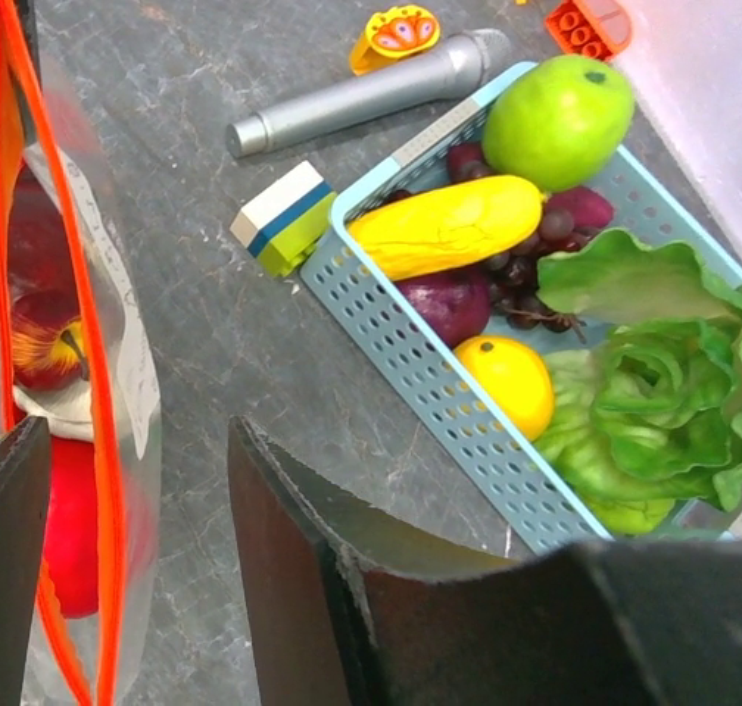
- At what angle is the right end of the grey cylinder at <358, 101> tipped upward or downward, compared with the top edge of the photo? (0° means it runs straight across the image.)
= 19° up
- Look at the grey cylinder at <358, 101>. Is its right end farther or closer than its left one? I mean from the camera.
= Farther
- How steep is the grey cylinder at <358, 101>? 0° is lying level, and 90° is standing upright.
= 4°
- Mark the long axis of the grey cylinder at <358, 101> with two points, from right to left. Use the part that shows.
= <510, 47> and <228, 146>
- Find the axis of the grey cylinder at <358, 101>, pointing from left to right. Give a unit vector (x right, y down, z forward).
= x=0.81, y=-0.37, z=0.46
